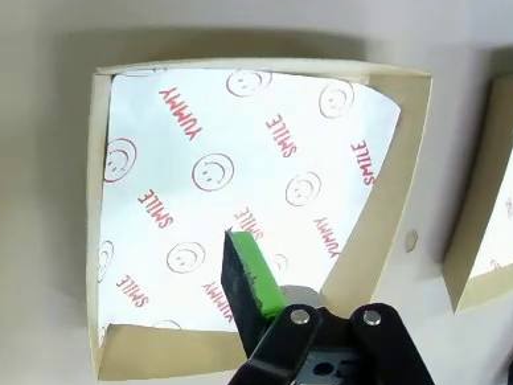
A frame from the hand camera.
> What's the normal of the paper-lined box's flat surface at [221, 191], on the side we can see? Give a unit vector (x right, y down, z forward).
[0.35, 0.48, -0.81]
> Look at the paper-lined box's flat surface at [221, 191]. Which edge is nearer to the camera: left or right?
the left edge
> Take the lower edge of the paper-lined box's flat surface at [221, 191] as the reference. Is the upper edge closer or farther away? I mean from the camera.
closer
